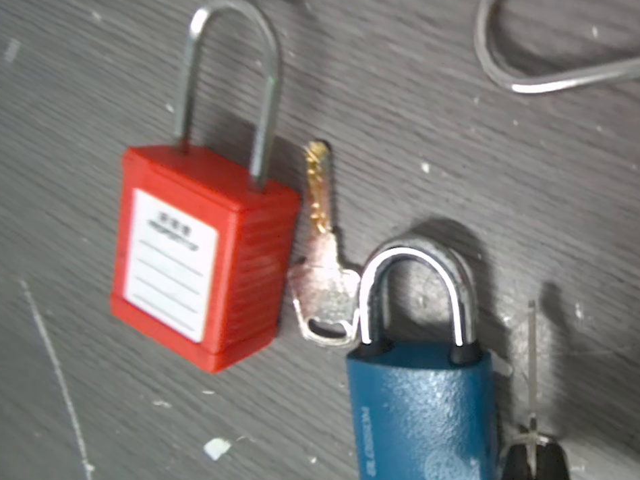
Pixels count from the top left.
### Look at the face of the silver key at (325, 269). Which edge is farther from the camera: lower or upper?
The lower edge.

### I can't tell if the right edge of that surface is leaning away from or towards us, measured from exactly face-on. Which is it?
Towards us.

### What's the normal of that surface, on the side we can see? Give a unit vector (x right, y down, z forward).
x=-0.63, y=0.22, z=-0.74

